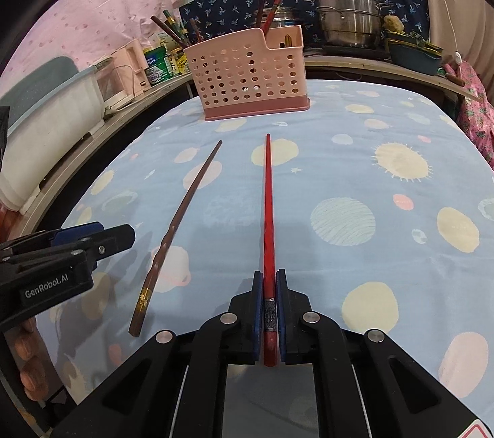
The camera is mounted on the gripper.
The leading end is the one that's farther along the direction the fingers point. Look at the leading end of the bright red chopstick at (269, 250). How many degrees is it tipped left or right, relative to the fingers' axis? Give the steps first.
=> Ends: upper (267, 133); lower (270, 366)
Axis, lower to upper (right, down, forward): [0.06, -0.72, 0.70]
Fingers: [0.11, -0.22, 0.97]
Result: 1 deg left
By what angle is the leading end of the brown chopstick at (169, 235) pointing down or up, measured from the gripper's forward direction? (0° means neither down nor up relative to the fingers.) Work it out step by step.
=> Ends: upper (221, 140); lower (132, 336)
Axis, lower to upper (right, down, forward): [0.22, -0.78, 0.59]
Fingers: [0.11, -0.22, 0.97]
Result: 39 deg up
